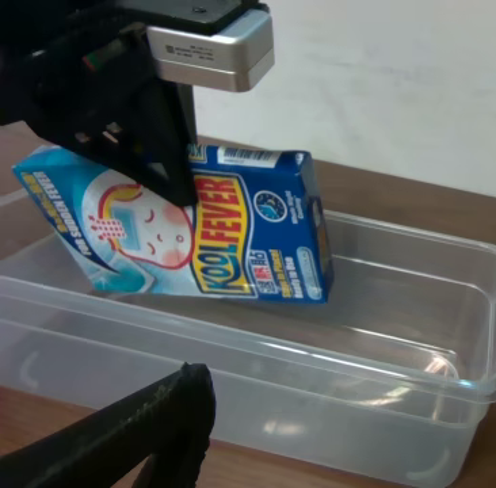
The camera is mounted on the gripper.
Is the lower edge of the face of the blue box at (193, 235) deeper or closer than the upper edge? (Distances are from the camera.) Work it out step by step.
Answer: Normal (right, down, forward): (-0.40, 0.55, -0.73)
Result: Deeper.
